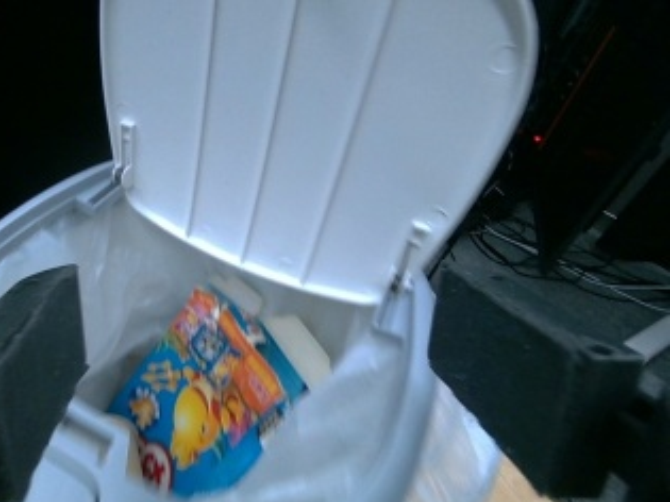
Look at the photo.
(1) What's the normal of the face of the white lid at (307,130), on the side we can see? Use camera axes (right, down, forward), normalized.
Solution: (-0.29, 0.46, -0.84)
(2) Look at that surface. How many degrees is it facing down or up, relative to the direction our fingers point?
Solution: down by 15°
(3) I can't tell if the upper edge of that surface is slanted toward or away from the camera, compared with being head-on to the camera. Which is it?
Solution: toward
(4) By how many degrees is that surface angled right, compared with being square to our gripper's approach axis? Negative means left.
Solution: -30
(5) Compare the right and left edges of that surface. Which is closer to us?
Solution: right
